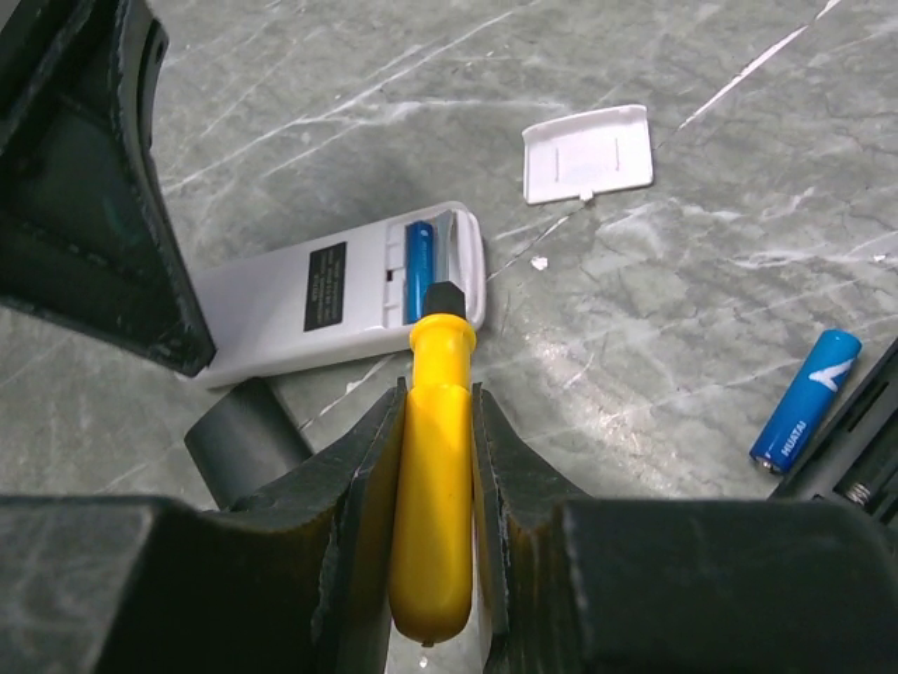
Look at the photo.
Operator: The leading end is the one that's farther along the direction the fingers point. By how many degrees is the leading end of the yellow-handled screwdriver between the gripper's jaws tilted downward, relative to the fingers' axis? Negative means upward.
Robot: -4
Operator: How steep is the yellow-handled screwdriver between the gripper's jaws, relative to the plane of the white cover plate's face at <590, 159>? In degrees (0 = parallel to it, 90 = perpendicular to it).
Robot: 8 deg
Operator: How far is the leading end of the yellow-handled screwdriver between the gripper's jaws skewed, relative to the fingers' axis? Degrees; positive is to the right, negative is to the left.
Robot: 0
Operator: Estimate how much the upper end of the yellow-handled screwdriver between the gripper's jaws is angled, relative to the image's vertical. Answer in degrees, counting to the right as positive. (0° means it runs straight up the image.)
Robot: 2
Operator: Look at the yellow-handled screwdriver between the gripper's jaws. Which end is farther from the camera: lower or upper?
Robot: the upper end
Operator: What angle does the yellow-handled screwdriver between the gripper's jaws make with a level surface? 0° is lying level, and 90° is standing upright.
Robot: 9 deg
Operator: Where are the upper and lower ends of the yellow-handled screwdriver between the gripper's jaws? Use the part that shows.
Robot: <441, 312> and <430, 643>
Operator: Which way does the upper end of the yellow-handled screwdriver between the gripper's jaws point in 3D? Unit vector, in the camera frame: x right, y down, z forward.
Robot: x=0.02, y=-0.81, z=0.58
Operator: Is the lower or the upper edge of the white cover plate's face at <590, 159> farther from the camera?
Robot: the upper edge
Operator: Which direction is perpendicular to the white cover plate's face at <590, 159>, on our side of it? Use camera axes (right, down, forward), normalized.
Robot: x=-0.36, y=-0.42, z=-0.83
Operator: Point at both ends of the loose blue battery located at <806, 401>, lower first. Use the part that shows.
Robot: <766, 467> and <847, 332>
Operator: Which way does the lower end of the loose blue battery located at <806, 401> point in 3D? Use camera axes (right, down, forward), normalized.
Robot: x=-0.59, y=0.79, z=-0.14
